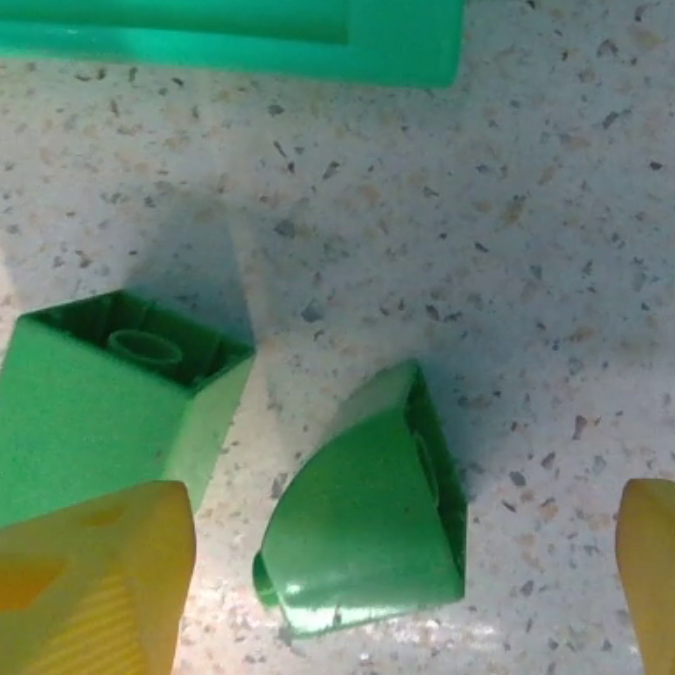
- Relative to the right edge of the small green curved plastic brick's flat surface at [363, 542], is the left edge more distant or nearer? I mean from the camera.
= more distant
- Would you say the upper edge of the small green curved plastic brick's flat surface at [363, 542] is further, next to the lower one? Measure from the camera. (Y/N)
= N
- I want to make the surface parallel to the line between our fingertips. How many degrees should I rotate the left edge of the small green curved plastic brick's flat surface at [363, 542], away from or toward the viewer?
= turn it 6 deg toward the viewer
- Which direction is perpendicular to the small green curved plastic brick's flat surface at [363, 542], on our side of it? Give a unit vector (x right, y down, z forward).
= x=-0.20, y=0.20, z=-0.96
